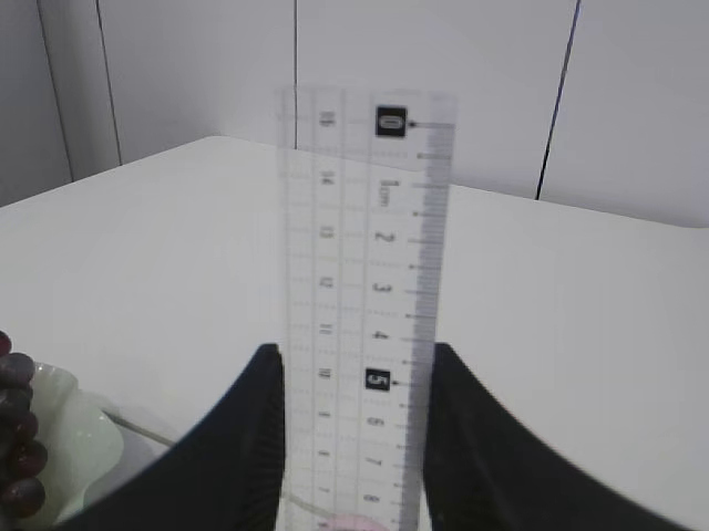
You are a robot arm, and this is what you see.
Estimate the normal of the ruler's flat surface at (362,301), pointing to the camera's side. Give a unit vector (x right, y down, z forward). [-0.17, 0.35, -0.92]
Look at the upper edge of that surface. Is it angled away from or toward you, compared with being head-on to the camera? Toward me.
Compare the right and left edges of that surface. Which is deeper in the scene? The left edge.
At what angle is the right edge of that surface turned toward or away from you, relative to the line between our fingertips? Toward me by 11 degrees.
